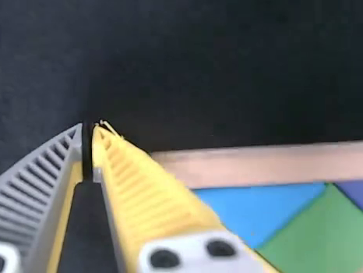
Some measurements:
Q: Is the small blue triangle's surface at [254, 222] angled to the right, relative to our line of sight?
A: yes
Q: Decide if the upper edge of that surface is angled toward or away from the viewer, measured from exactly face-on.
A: toward
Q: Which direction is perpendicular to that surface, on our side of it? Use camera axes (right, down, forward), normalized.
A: (0.24, 0.26, -0.94)
